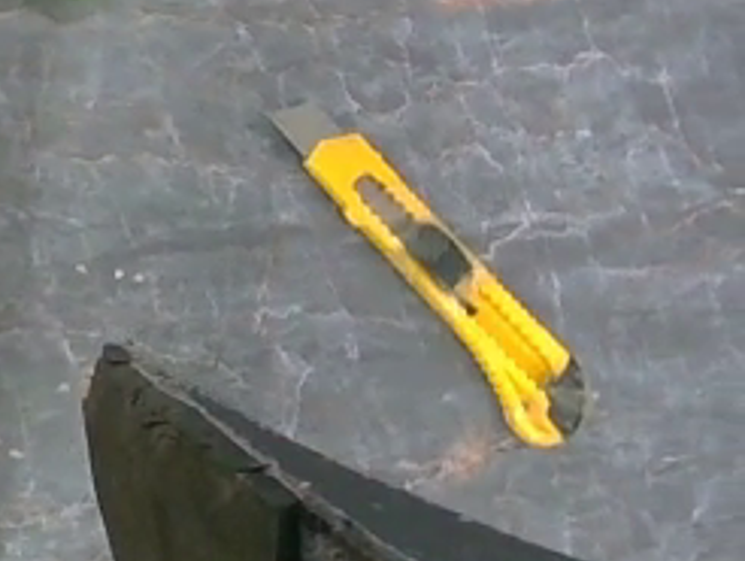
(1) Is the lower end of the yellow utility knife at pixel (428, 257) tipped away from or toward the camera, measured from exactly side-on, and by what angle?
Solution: 12° away from the camera
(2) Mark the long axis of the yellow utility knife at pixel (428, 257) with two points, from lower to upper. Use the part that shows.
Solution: (586, 427) and (285, 104)
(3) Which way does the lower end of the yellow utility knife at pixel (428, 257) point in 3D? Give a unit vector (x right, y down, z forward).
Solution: x=0.63, y=0.75, z=0.20
